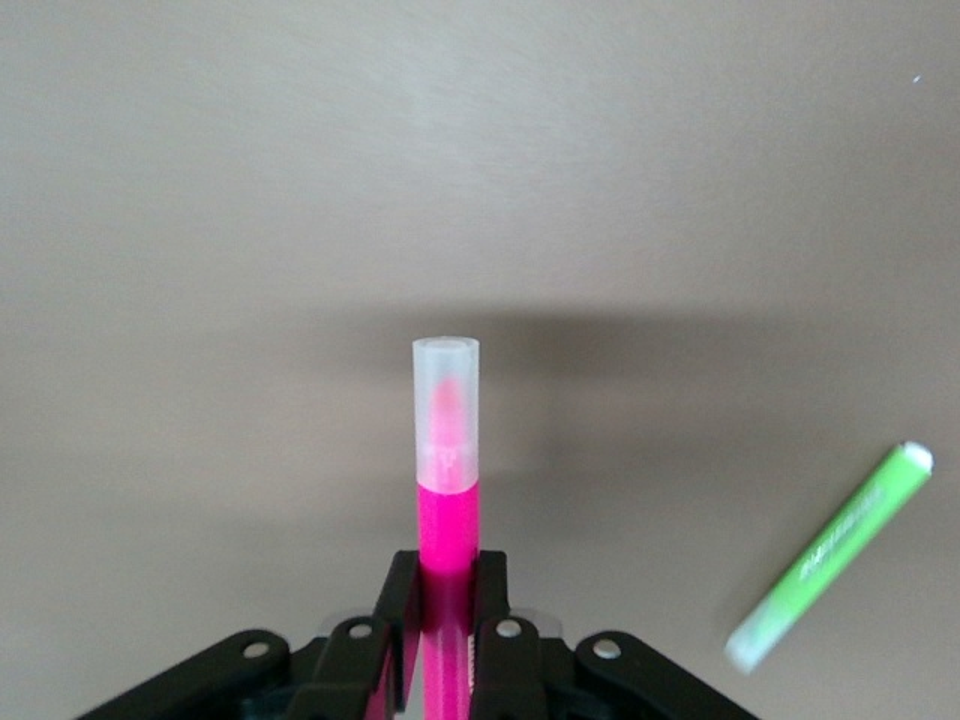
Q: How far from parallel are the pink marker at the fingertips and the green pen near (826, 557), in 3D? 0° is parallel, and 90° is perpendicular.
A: 31°
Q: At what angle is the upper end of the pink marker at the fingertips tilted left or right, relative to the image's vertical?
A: 0°
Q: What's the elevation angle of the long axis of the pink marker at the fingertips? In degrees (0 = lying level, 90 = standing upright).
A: 7°
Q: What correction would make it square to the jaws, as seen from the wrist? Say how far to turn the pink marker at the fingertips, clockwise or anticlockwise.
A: Turn it 2° anticlockwise
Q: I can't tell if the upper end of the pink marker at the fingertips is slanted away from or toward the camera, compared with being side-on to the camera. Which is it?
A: Toward the camera
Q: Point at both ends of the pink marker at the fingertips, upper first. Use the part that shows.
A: (447, 338) and (446, 719)
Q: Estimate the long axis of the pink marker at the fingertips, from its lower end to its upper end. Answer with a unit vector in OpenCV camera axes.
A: [0.01, -0.99, -0.13]
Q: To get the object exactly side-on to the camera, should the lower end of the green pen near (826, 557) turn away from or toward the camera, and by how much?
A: Turn it 11° toward the camera
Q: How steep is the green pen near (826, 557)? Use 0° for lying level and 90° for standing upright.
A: 1°
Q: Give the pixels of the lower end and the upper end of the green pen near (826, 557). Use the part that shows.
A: (733, 663) and (924, 447)
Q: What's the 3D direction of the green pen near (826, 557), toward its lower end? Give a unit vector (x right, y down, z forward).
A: [-0.50, 0.83, 0.25]
